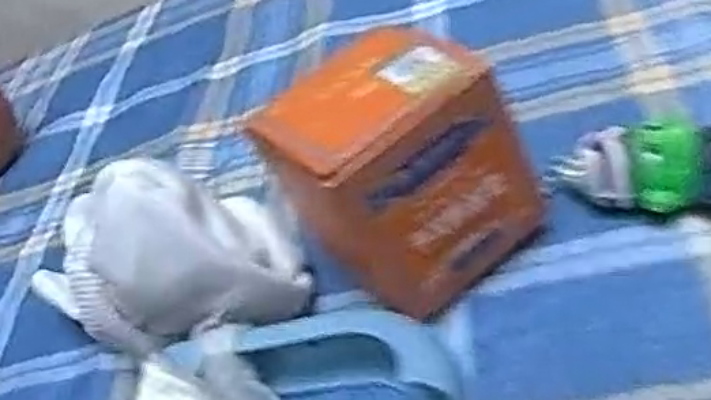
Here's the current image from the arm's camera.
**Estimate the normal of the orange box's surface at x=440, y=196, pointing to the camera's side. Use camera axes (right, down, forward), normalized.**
(0.49, 0.37, -0.79)

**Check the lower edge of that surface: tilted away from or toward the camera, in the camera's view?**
Away from the camera.

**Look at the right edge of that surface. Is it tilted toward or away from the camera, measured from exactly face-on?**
Away from the camera.

